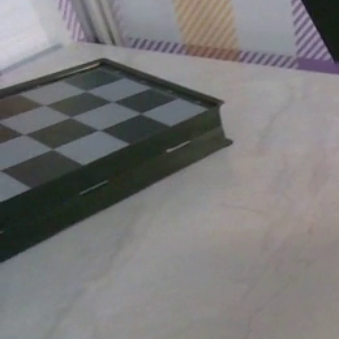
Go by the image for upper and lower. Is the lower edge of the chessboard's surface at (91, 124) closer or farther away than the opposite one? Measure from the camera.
Closer.
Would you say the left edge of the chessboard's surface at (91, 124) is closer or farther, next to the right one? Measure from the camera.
Farther.
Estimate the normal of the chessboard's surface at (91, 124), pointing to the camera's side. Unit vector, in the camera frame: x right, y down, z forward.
(-0.22, -0.85, -0.47)
